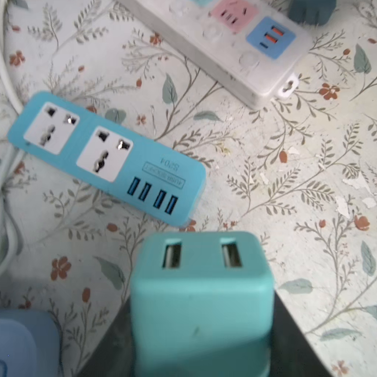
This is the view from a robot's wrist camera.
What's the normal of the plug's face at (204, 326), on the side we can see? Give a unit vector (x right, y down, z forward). [-0.02, 0.33, -0.94]
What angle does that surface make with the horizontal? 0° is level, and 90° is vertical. 30 degrees
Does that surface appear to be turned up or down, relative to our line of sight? down
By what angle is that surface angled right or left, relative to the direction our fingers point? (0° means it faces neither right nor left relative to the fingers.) right by 1 degree
